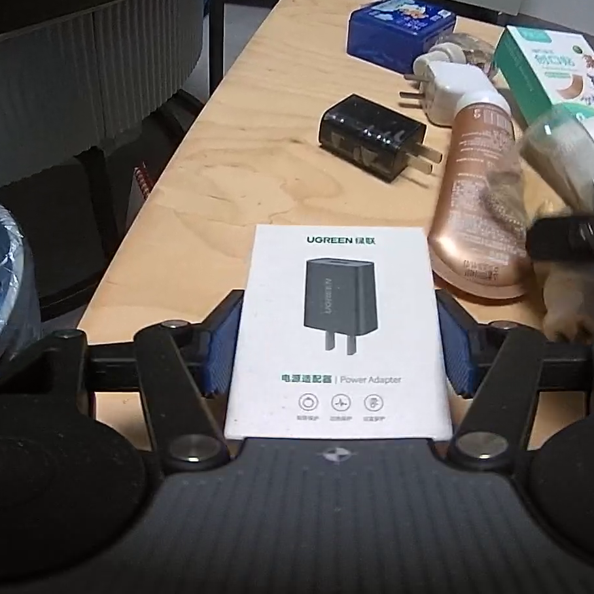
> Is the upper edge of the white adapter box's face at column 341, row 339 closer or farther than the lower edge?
farther
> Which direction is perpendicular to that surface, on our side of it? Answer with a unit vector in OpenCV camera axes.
[-0.05, -0.64, -0.77]
